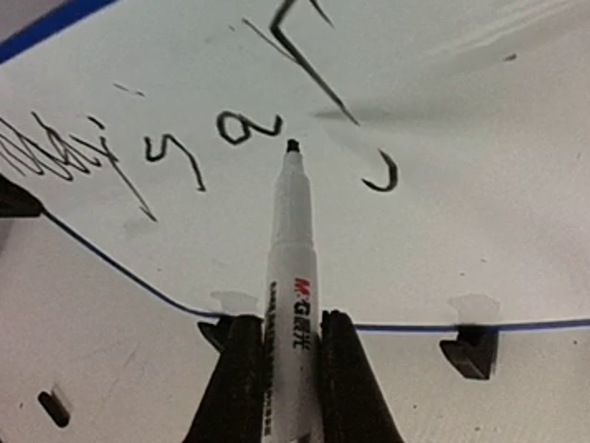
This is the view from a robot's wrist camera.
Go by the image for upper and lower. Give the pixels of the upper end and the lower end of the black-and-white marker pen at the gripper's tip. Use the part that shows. (294, 141) and (291, 442)
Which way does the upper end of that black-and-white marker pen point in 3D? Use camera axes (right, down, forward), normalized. (0.00, -0.61, 0.79)
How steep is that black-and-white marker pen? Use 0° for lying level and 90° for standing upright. 25 degrees
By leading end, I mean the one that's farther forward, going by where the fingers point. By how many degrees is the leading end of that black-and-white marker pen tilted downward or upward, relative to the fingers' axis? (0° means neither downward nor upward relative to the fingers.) down by 6 degrees
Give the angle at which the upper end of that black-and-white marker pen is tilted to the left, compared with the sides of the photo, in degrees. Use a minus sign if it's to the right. -1
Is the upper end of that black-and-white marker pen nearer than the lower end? no
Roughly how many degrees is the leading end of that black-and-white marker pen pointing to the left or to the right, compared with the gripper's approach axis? 0 degrees
